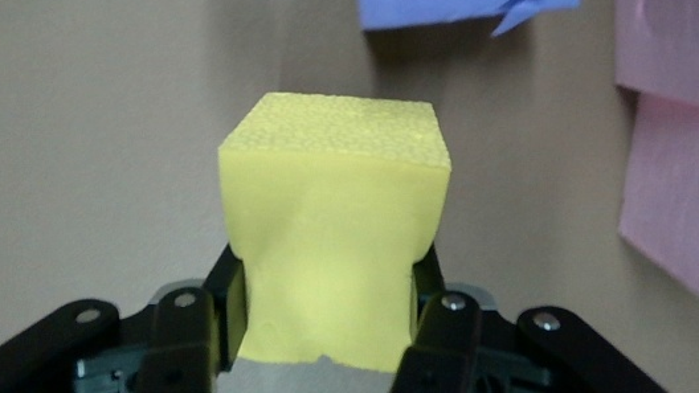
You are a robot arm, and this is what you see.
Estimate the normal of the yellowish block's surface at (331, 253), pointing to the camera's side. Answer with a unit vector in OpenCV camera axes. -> (-0.08, 0.43, -0.90)
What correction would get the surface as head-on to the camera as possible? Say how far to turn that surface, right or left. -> Turn it right by 7°.
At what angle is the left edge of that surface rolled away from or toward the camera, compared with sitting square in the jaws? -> Away by 3°.
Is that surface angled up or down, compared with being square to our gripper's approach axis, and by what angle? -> Down by 8°.
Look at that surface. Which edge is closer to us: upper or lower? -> Upper.
